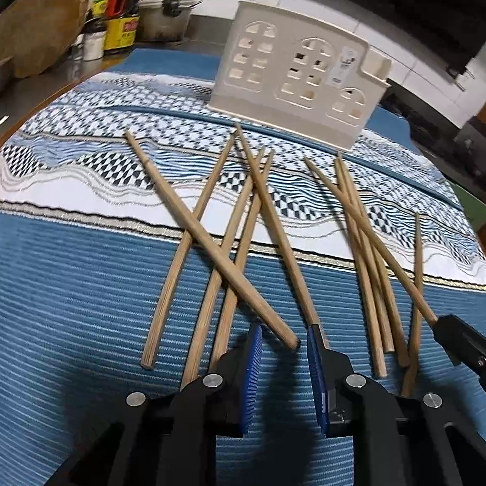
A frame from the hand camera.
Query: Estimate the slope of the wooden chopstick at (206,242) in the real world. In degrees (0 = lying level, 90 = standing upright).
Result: 2°
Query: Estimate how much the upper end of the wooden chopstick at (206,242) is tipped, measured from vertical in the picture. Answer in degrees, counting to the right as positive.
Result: -39
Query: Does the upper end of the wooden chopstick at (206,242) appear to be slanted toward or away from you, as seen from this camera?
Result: away
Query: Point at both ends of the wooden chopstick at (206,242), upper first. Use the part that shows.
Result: (124,132) and (297,348)
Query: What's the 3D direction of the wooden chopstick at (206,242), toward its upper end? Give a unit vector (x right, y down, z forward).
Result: (-0.61, -0.68, 0.40)
